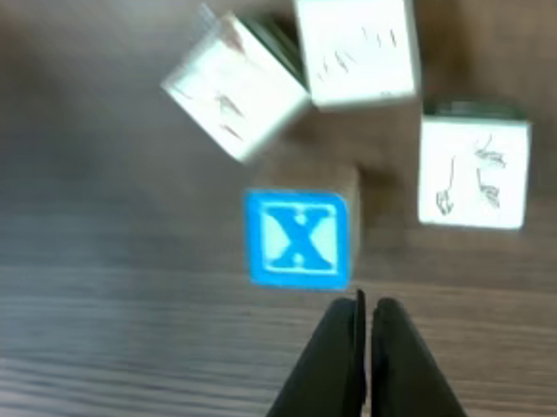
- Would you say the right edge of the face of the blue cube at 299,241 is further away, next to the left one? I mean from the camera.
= no
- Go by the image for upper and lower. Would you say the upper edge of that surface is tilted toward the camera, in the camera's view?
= yes
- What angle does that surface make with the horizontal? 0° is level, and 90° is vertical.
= 3 deg
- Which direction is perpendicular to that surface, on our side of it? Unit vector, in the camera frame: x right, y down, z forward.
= x=-0.29, y=0.34, z=-0.90
